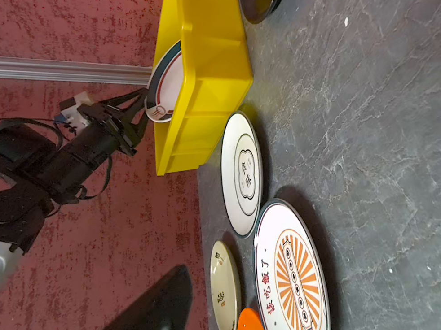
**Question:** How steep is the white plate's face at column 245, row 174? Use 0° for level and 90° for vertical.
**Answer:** 1°

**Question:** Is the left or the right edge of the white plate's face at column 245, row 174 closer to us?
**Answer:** the right edge

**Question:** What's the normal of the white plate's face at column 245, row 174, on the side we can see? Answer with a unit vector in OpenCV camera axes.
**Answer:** (-0.96, 0.07, -0.29)

